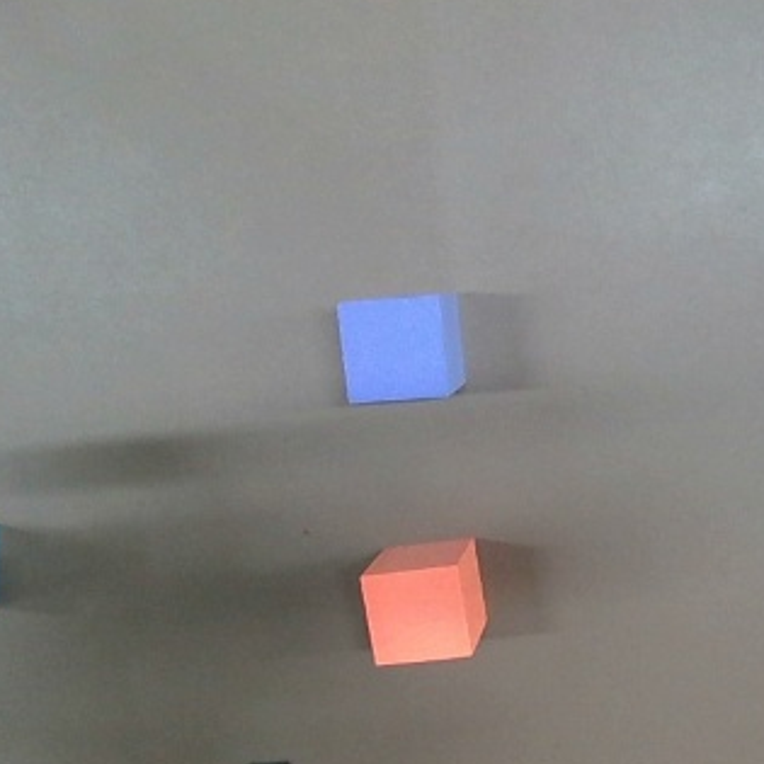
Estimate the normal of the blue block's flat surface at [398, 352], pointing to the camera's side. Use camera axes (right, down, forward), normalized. (-0.28, 0.15, -0.95)
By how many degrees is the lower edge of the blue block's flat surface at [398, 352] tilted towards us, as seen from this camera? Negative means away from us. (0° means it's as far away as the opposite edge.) -7
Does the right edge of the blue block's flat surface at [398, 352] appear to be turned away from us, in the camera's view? nope
